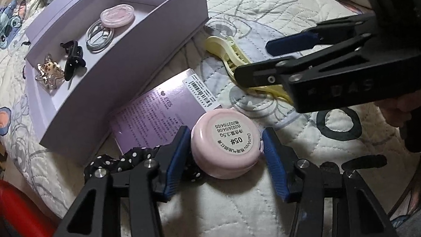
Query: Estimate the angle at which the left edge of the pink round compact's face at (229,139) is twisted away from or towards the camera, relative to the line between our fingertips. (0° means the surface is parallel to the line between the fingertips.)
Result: towards the camera by 16°
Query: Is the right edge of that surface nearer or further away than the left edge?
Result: further away
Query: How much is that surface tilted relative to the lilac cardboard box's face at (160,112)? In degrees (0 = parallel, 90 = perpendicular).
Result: 16°
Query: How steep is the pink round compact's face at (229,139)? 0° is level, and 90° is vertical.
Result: 19°
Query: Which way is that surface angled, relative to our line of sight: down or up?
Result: up
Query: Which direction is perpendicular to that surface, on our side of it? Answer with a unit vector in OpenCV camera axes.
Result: (0.22, -0.55, -0.81)
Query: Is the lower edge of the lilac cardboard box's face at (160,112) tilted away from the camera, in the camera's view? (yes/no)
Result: no
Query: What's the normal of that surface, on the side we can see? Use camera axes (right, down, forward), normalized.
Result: (0.07, -0.35, -0.93)
